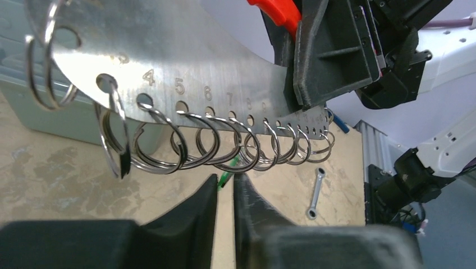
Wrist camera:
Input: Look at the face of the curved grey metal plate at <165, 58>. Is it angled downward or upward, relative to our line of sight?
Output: upward
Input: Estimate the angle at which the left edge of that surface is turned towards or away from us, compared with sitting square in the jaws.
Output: towards us by 49°
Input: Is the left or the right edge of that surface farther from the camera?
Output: the right edge
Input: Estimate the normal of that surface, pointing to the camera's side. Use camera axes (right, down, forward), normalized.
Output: (0.76, -0.09, -0.65)
